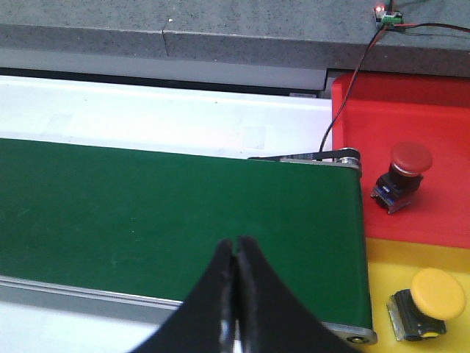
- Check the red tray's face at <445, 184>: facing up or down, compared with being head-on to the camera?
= up
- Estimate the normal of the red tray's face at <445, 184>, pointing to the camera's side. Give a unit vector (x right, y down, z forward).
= (-0.06, -0.62, -0.79)
